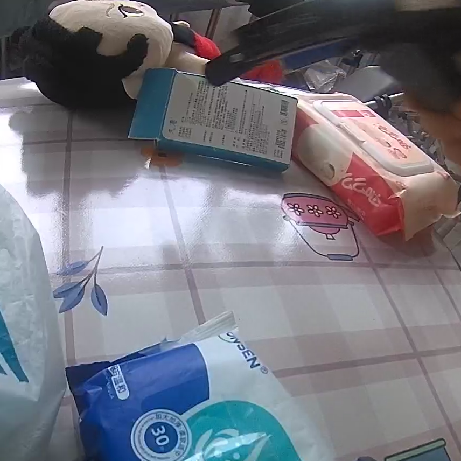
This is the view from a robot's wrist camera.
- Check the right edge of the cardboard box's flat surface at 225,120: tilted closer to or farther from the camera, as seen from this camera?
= Farther
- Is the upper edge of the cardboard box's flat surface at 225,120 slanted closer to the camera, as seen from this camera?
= Nope
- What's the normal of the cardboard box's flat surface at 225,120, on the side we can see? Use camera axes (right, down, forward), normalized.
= (0.23, -0.12, -0.97)
